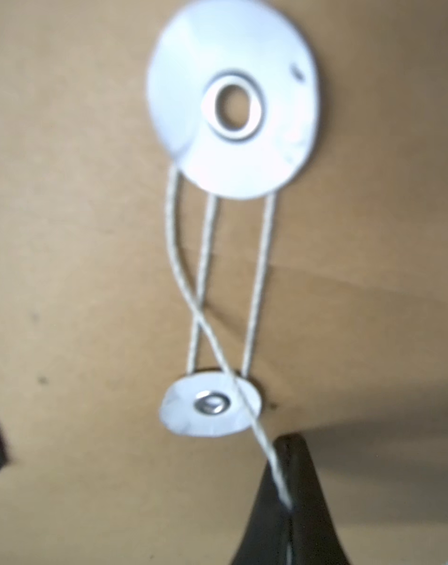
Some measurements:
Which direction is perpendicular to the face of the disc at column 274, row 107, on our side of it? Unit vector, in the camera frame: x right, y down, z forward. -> x=-0.14, y=0.40, z=-0.91
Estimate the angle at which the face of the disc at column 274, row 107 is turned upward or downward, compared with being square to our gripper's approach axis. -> Upward by 4°.
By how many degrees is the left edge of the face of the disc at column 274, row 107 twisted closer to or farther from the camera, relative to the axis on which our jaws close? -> Closer to the camera by 4°.
